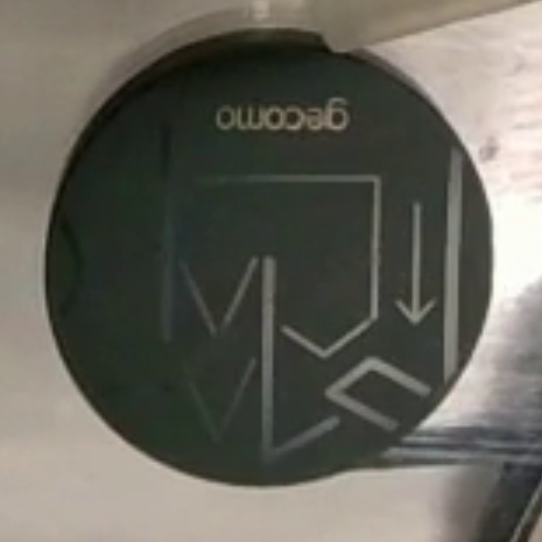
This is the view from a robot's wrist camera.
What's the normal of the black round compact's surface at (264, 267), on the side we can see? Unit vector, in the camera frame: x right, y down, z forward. x=0.05, y=0.39, z=-0.92
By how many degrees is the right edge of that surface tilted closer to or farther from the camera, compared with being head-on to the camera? Farther by 3°
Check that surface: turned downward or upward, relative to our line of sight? Down
